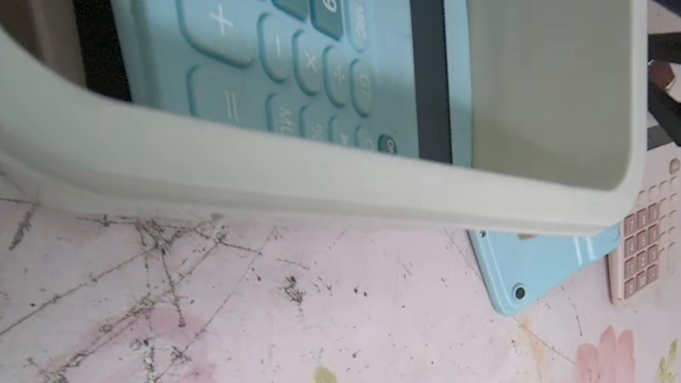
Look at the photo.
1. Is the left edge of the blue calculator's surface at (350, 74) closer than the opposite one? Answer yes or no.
yes
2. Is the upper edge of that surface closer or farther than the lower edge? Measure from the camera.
farther
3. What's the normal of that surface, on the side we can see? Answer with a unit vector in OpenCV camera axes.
(0.64, -0.17, -0.75)
